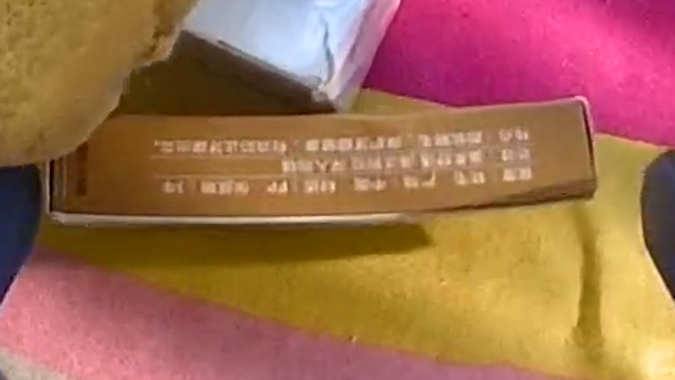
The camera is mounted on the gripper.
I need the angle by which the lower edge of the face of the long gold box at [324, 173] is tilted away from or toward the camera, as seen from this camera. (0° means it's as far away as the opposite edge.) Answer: Toward by 7°
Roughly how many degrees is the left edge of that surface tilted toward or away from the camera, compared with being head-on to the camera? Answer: Away by 2°
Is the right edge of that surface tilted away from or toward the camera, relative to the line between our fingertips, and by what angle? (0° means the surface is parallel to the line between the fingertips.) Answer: Toward by 1°
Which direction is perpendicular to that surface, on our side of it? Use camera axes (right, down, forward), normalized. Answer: [-0.02, -0.10, -0.99]
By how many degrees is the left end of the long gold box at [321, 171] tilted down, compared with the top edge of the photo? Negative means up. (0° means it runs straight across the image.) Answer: 3
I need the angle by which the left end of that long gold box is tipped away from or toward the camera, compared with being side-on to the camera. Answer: Away by 2°
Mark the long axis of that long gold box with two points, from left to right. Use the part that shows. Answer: [47, 173] and [595, 148]
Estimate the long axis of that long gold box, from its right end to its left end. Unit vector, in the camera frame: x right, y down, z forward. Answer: [-1.00, 0.05, 0.01]
